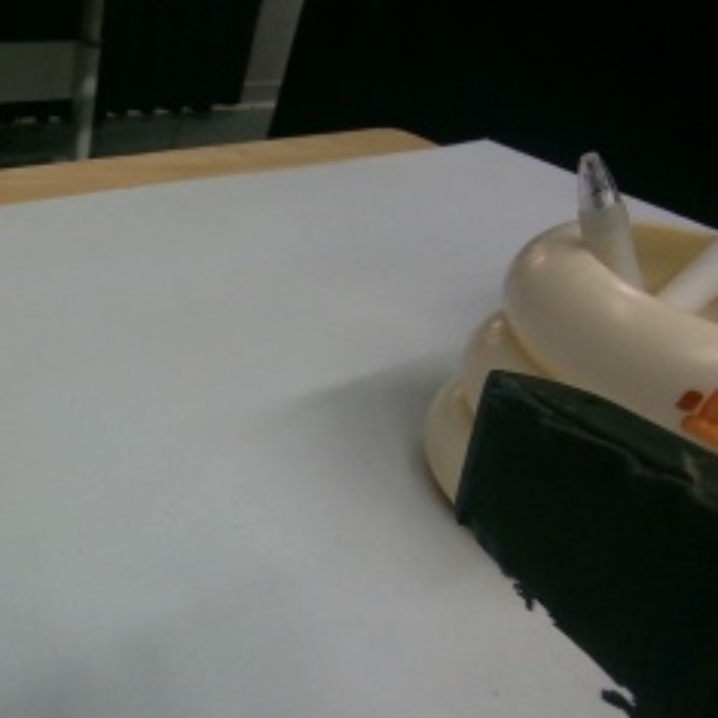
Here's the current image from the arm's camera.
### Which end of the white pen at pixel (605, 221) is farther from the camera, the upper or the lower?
the lower end

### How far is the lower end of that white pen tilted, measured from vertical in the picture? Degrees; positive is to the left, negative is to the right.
-19

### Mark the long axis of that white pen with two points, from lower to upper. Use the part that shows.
(628, 288) and (583, 155)

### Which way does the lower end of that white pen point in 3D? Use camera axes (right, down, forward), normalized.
(0.33, 0.91, 0.26)

